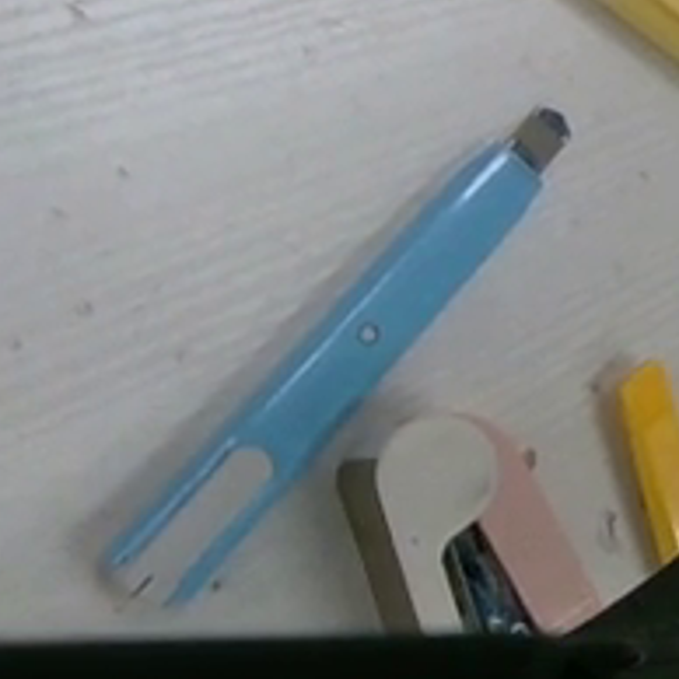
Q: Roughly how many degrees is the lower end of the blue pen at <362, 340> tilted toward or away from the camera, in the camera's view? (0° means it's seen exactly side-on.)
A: 17 degrees toward the camera
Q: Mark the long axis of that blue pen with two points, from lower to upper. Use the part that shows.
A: <136, 596> and <560, 115>
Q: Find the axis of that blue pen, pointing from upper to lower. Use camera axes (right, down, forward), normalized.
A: [-0.60, 0.75, -0.28]
